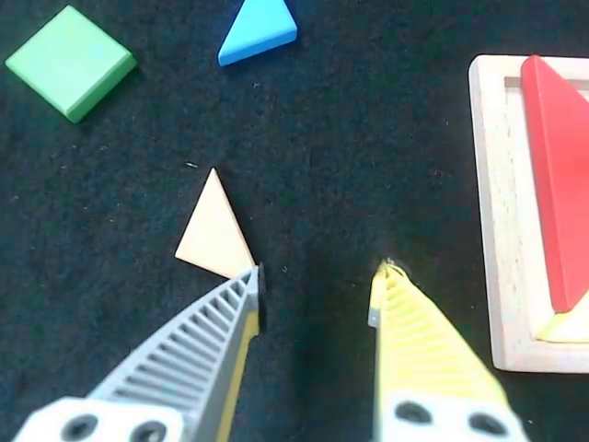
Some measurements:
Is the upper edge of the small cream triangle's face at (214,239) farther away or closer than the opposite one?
Farther away

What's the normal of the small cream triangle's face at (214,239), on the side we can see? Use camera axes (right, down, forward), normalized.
x=0.03, y=-0.19, z=-0.98

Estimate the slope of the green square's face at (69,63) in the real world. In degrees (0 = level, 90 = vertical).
1°

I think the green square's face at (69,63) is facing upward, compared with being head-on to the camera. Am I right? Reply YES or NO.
YES

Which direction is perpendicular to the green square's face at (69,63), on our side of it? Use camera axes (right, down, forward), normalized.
x=0.04, y=-0.20, z=-0.98

